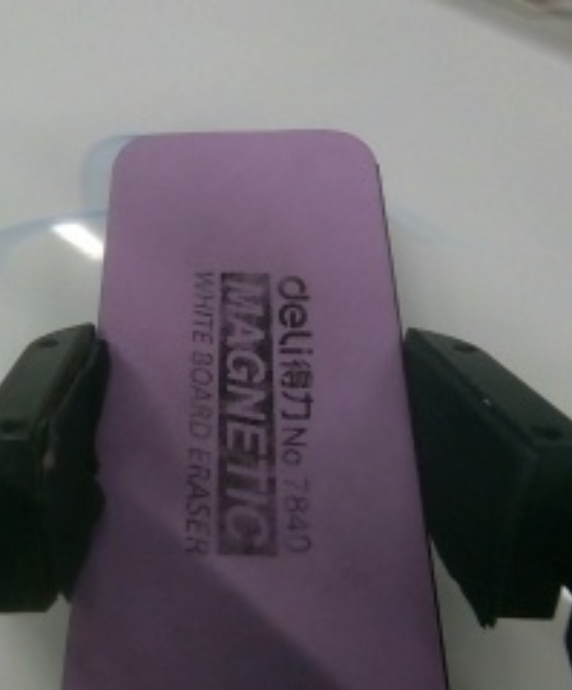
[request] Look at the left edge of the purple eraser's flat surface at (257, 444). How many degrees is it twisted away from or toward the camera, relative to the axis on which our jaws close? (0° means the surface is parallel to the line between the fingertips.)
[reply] Away by 3 degrees
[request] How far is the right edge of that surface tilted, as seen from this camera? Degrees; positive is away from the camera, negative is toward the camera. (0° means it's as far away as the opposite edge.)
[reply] 3
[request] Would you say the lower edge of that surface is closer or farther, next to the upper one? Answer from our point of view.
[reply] Closer
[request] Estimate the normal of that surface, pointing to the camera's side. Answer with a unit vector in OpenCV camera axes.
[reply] x=0.09, y=-0.38, z=-0.92
